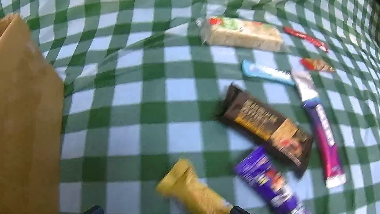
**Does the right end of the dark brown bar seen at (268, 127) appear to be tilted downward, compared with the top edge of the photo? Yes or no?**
yes

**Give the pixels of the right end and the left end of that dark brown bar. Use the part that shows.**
(311, 162) and (222, 95)

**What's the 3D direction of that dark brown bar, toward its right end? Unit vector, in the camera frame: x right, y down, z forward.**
[0.81, 0.51, -0.28]

